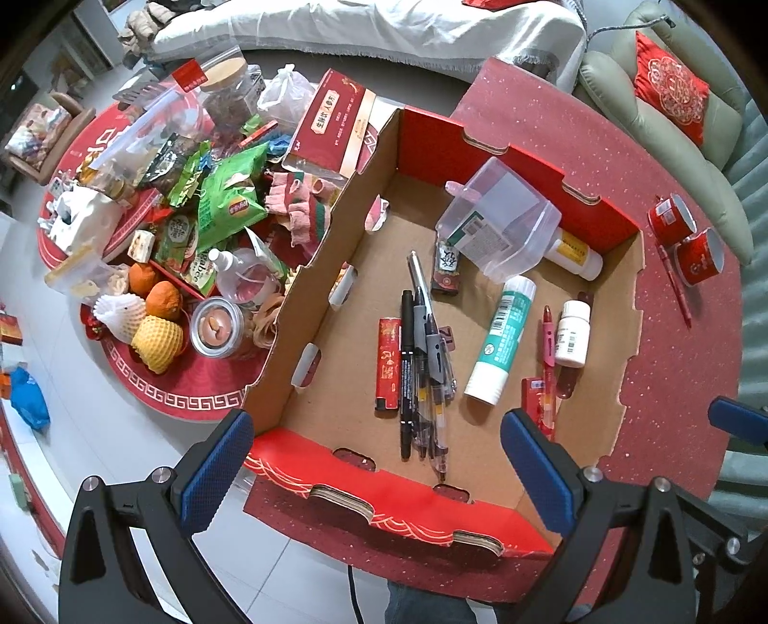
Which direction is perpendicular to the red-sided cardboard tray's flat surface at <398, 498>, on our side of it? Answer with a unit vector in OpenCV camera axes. [0.38, -0.91, 0.17]
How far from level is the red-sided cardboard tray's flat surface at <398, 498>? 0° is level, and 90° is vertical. 89°
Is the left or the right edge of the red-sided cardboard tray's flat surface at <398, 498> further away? Right
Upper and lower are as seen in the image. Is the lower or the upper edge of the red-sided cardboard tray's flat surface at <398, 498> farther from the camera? Upper
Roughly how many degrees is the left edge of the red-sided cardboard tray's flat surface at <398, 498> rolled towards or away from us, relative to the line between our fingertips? Towards by 22°
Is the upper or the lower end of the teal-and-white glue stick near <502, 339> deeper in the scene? Upper
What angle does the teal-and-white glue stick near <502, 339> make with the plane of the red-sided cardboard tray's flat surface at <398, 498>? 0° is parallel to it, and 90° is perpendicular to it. 88°
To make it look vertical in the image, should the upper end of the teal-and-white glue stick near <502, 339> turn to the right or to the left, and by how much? Turn it left by 19°
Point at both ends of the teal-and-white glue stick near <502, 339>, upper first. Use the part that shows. <521, 275> and <478, 401>
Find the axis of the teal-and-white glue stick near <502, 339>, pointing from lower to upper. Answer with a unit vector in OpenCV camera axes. [0.40, -0.89, 0.21]
